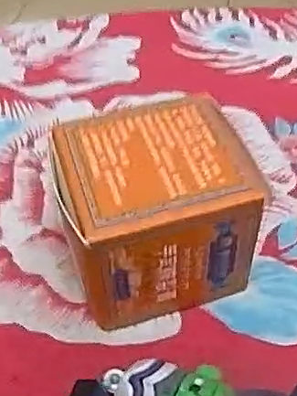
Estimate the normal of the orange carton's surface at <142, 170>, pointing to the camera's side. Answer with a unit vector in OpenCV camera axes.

x=-0.01, y=-0.64, z=-0.77

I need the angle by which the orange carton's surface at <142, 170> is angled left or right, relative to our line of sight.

2 degrees left

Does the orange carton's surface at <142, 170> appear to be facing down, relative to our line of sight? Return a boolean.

false

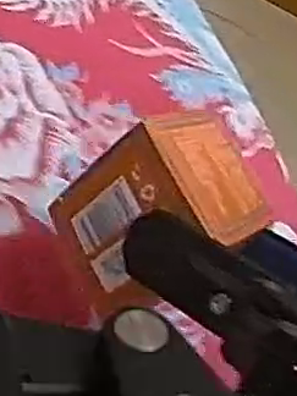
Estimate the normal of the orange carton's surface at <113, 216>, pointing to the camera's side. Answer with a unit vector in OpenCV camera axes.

x=-0.55, y=0.11, z=-0.83

